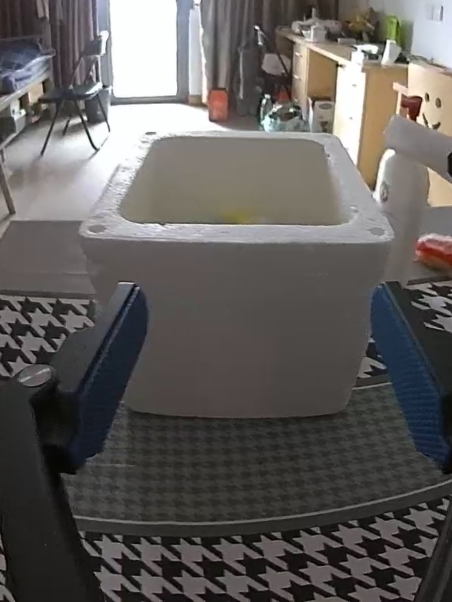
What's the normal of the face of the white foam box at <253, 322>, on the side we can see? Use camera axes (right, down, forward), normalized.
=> x=-0.02, y=0.66, z=-0.75
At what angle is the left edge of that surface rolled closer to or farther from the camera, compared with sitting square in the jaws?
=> Closer by 2°.
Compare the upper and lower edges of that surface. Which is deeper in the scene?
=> Lower.
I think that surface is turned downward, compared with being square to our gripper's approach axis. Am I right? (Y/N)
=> Y
